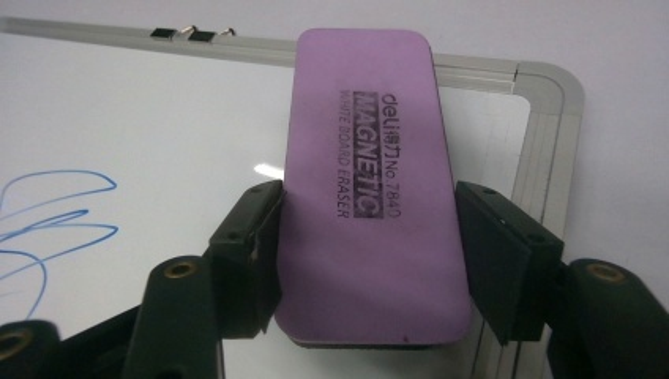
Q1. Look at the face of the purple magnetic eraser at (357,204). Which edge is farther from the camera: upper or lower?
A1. The upper edge.

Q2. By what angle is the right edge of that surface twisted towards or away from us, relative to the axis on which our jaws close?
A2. 4° towards us.

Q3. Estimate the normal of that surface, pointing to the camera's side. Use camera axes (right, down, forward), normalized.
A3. (-0.06, -0.37, -0.93)

